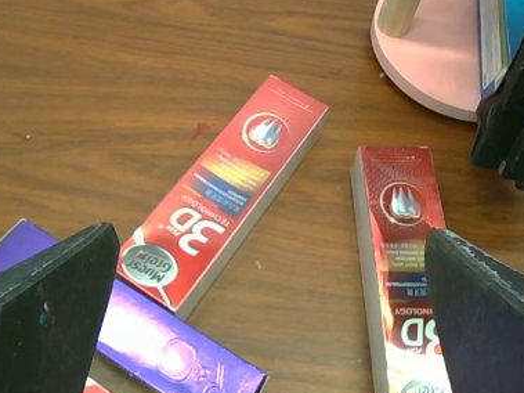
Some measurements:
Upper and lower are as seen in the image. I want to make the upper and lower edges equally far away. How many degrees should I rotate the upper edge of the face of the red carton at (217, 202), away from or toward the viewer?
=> Turn it toward the viewer by 26 degrees.
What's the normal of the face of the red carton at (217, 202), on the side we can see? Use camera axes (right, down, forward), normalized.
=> (0.06, -0.44, -0.90)
